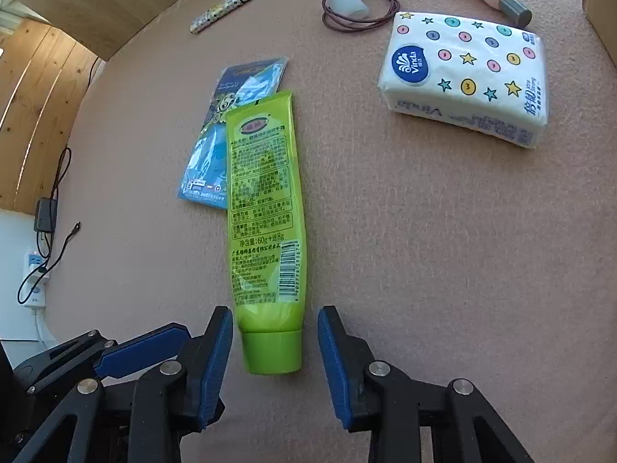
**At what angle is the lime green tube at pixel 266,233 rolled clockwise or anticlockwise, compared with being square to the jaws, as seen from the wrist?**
Anticlockwise by 4°

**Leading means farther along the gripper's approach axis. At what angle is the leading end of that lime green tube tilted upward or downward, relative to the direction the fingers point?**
Upward by 59°

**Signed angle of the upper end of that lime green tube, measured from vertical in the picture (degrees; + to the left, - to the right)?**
3

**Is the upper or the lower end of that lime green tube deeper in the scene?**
The upper end

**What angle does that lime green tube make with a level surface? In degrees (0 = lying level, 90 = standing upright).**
4°

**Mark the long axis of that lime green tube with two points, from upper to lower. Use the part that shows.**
258,91 and 275,374

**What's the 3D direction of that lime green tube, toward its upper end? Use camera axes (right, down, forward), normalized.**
[-0.10, -0.95, 0.30]

